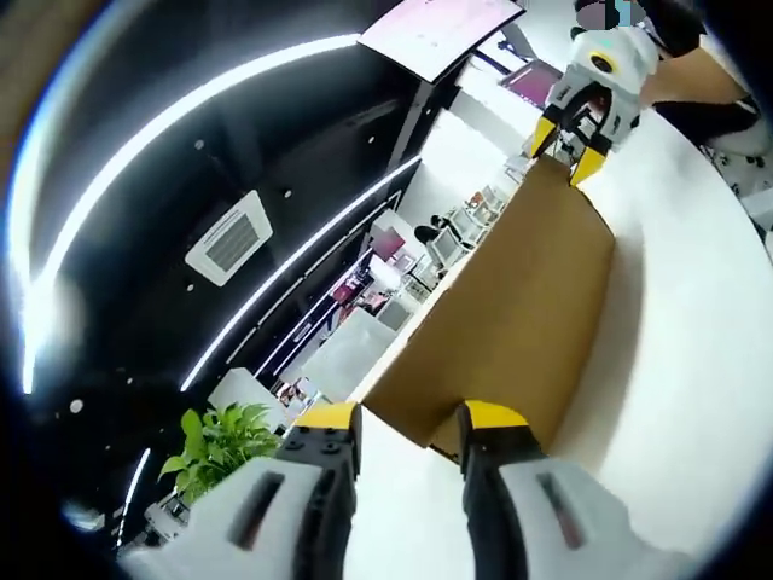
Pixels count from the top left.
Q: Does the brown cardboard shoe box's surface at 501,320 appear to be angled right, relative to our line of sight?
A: Yes
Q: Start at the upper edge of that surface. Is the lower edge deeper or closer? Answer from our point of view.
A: Closer
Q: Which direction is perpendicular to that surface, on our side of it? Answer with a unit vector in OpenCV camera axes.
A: (0.23, -0.24, -0.94)
